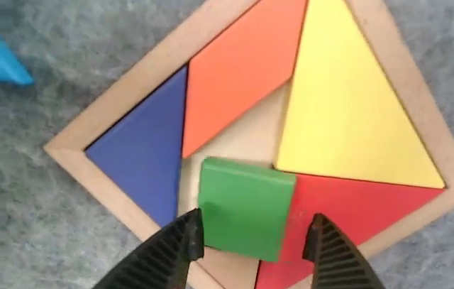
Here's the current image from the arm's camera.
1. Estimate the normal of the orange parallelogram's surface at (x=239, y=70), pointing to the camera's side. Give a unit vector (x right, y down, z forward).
(0.03, 0.28, -0.96)
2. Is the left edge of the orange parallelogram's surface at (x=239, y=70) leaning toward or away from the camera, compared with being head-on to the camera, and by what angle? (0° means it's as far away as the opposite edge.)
Toward the camera by 4°.
